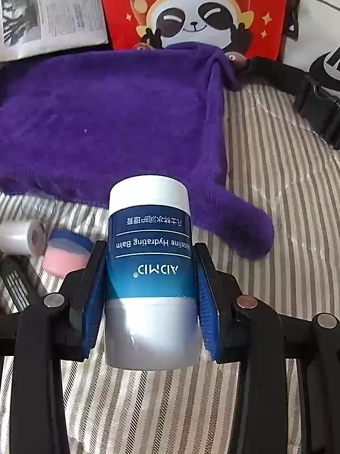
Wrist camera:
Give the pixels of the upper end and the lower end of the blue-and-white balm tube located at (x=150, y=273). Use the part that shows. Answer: (x=147, y=175) and (x=154, y=370)
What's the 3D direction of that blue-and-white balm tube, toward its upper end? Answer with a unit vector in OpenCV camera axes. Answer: [-0.07, -0.95, 0.32]
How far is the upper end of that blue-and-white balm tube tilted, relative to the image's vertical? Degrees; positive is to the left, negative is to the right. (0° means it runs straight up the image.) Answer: 2
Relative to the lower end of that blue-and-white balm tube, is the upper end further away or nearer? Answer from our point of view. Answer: further away
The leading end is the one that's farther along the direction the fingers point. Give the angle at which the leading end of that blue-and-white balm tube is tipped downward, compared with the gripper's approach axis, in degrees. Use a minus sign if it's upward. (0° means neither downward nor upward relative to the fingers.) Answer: -46
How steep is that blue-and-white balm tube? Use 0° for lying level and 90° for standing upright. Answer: 10°
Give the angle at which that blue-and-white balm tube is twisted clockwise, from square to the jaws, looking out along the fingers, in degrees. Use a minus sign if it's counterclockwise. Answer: -3
